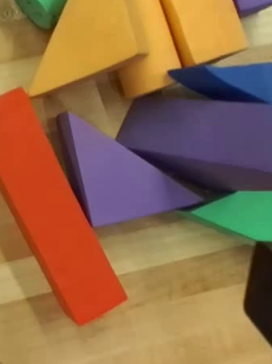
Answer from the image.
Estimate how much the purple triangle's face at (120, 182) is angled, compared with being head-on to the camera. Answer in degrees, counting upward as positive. 2
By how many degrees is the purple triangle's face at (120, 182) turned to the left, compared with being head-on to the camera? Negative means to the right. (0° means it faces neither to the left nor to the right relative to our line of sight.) -17
